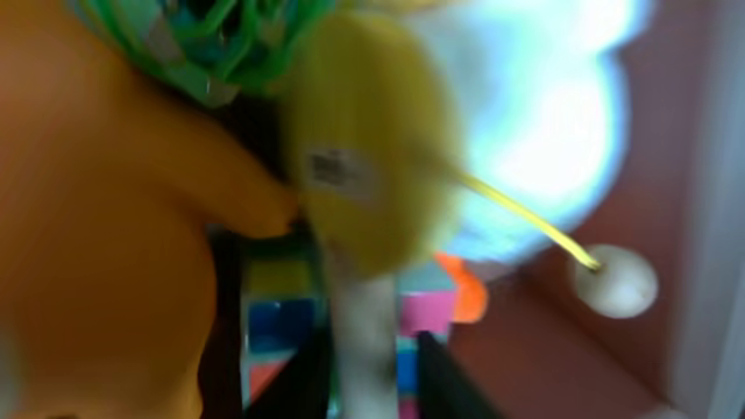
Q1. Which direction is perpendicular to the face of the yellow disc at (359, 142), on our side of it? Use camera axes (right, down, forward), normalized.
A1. (-0.48, 0.22, -0.85)

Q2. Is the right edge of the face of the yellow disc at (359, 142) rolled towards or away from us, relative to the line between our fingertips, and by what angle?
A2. Towards by 28°.

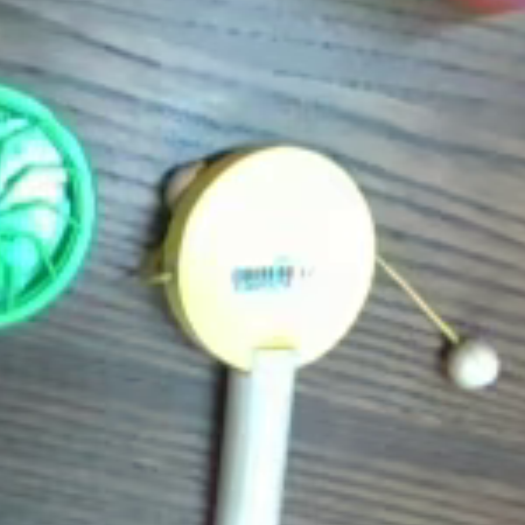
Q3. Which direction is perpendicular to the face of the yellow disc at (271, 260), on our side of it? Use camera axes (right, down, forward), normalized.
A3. (0.41, 0.14, -0.90)

